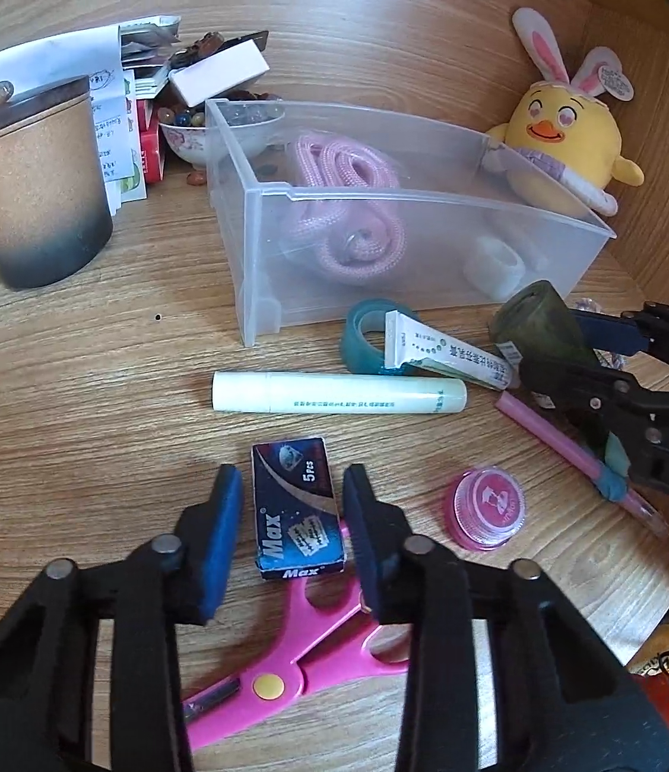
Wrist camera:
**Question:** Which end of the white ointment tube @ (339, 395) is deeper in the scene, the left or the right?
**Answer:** right

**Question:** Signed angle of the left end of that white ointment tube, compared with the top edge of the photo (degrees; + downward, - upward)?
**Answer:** -2

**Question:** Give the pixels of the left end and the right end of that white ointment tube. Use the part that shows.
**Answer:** (212, 390) and (466, 398)

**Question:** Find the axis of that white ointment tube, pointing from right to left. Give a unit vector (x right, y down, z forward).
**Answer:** [-0.98, -0.04, -0.20]

